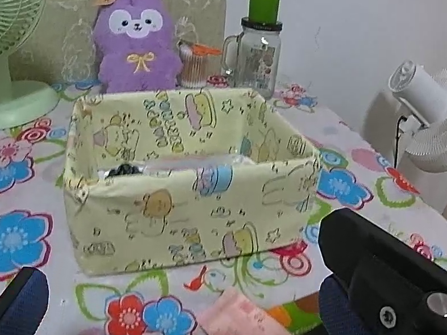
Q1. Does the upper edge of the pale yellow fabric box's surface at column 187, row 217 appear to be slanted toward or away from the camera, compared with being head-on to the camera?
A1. Toward

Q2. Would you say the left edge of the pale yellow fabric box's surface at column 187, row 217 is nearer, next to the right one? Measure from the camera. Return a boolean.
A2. True

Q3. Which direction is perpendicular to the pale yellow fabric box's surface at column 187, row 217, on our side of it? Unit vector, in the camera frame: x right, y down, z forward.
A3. x=0.33, y=0.56, z=-0.76

